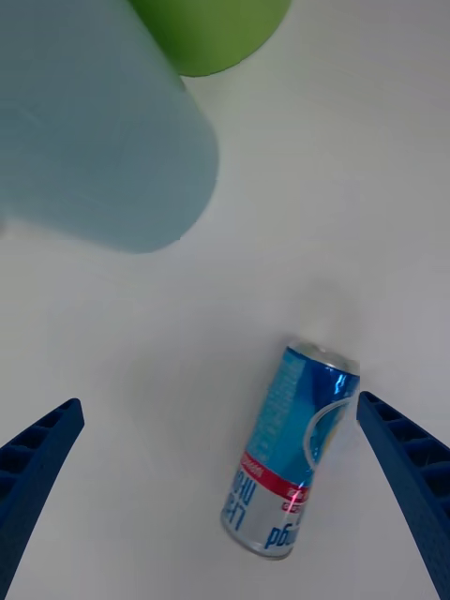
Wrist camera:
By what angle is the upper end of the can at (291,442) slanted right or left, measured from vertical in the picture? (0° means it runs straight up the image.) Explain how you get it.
Ends: upper (326,349); lower (249,549)
Result: right by 21 deg
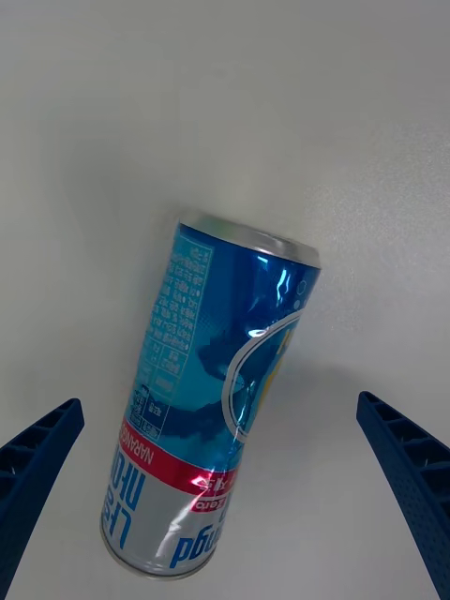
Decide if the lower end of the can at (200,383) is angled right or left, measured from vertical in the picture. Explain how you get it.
Ends: lower (146,575); upper (244,225)
Result: left
